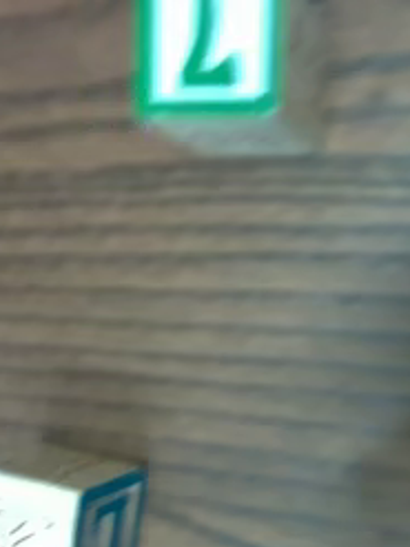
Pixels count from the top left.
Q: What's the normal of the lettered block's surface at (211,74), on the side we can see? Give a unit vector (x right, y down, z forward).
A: x=-0.40, y=-0.04, z=-0.91
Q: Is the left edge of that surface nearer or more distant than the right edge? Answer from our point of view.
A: more distant
